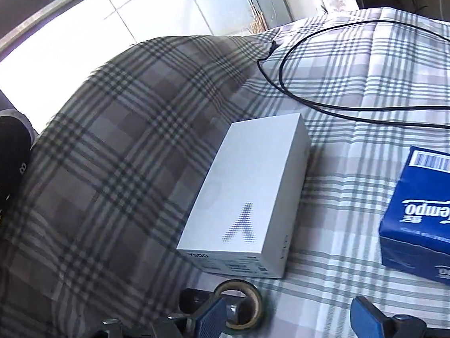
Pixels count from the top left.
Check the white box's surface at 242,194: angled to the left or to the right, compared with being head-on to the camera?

Left.

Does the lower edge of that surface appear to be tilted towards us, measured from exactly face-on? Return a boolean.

True

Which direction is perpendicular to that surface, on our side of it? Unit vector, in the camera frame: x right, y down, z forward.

(-0.46, -0.66, -0.59)

